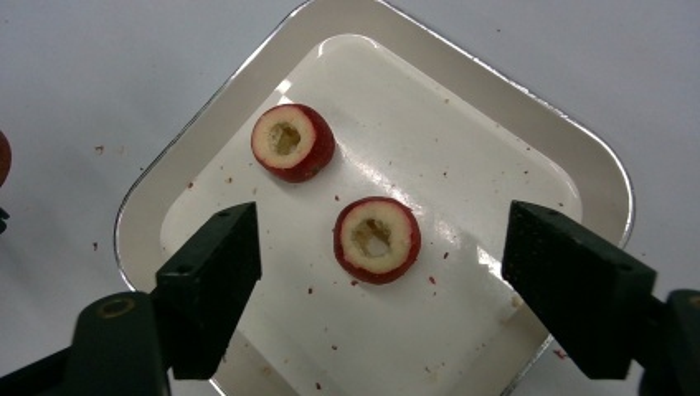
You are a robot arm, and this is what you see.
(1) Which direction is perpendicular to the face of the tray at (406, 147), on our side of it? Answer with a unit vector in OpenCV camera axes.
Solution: (-0.16, -0.21, -0.97)
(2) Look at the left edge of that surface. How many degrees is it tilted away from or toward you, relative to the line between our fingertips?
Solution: Away from me by 10°
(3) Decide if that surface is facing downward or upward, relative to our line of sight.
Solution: Upward
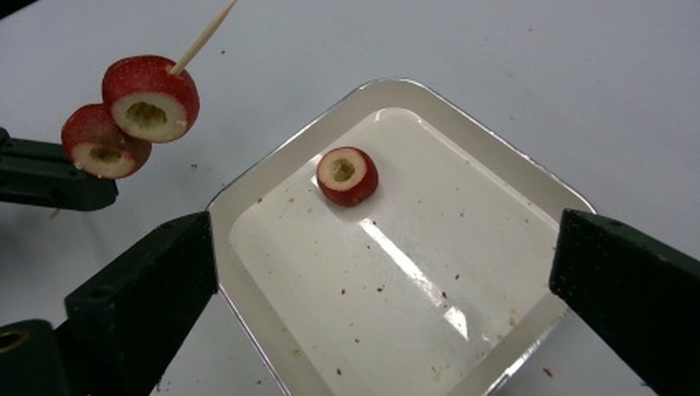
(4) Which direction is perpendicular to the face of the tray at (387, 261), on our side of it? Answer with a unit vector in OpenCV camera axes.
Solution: (-0.16, -0.45, -0.88)
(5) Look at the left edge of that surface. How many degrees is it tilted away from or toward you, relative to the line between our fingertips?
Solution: Away from me by 10°
